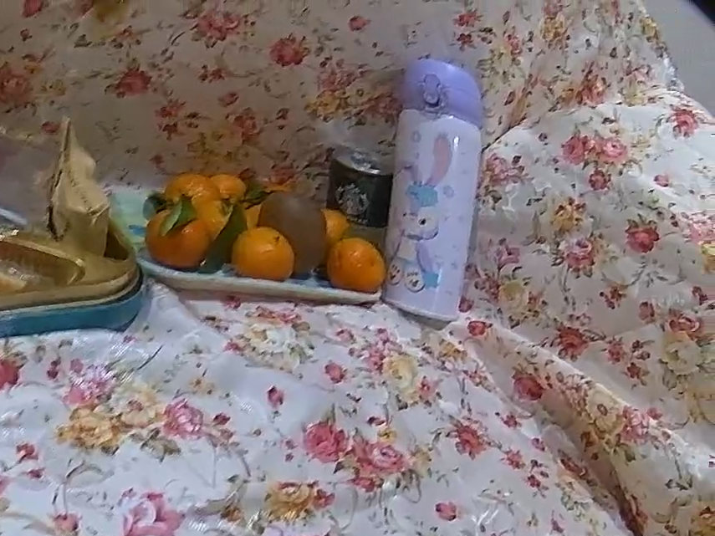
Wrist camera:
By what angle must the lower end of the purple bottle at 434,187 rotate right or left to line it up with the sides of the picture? turn it 6° right
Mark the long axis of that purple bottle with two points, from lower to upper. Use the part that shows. 415,314 and 441,61
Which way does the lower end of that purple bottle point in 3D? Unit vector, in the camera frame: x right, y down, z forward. [-0.18, 0.98, 0.09]
